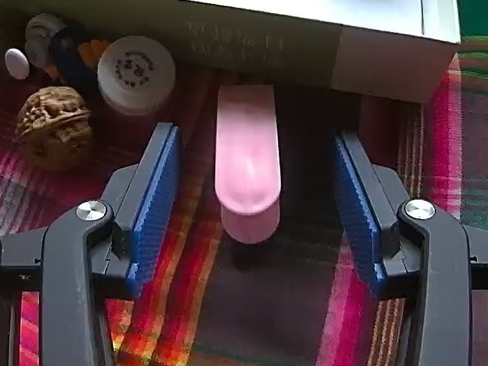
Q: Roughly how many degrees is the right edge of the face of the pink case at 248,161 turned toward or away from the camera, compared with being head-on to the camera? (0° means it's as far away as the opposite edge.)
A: 6 degrees toward.
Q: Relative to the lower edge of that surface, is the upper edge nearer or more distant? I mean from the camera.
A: More distant.
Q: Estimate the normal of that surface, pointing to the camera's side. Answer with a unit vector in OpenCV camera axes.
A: x=-0.10, y=-0.44, z=-0.89
